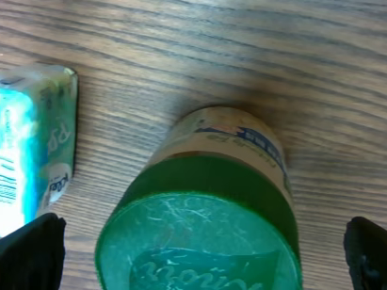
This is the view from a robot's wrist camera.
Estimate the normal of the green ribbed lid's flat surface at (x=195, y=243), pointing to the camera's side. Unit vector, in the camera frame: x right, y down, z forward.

[-0.17, 0.36, -0.92]

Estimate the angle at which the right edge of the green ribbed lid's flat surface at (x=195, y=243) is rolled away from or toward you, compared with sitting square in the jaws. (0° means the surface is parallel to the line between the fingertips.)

6 degrees toward me

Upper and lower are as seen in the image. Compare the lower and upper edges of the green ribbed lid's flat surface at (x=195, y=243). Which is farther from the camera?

the lower edge

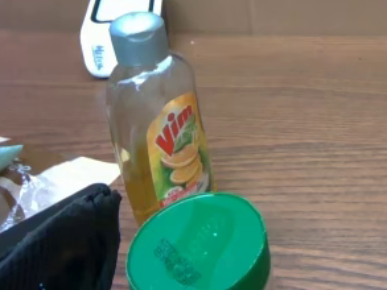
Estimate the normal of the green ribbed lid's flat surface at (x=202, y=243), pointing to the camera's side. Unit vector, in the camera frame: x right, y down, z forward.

[-0.17, -0.78, -0.61]

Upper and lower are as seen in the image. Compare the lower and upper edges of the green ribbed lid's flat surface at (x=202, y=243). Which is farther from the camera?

the upper edge

